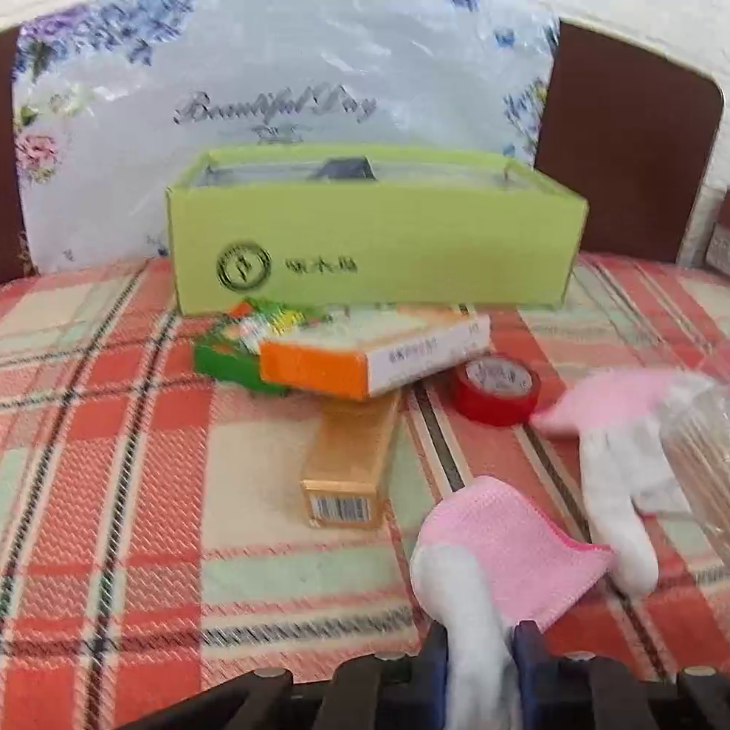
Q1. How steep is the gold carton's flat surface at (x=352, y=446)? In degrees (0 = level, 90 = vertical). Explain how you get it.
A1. Normal (right, down, forward): [-0.01, -0.85, -0.53]
Up: [0.05, -0.84, -0.54]
Result: 4 degrees

